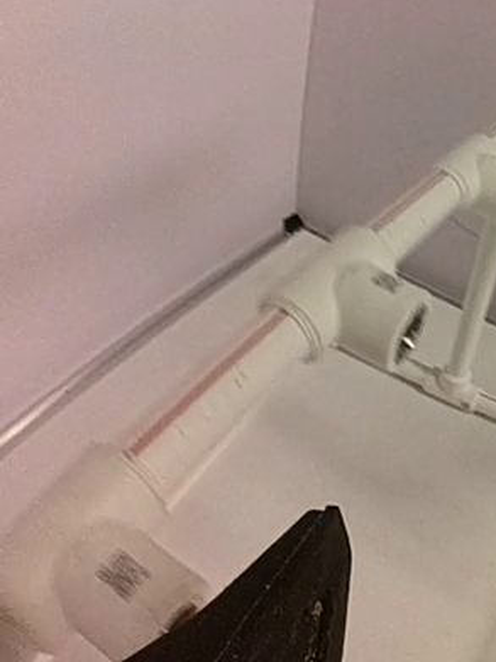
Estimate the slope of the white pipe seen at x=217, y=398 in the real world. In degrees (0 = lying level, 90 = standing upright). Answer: 3°
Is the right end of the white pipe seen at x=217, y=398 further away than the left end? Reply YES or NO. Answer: YES
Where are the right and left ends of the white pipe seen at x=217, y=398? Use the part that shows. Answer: x=294, y=324 and x=141, y=474
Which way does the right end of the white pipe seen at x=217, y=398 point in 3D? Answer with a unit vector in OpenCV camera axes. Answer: (0.67, -0.58, 0.46)
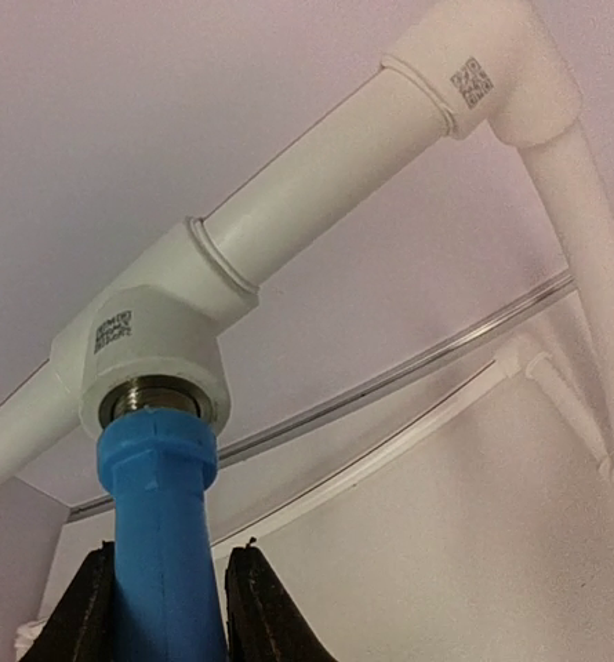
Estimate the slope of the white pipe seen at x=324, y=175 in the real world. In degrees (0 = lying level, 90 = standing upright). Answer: 0°
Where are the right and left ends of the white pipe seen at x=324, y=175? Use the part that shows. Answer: x=423, y=91 and x=226, y=260
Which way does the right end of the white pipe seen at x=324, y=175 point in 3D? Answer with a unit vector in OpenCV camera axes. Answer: (0.78, -0.60, -0.17)
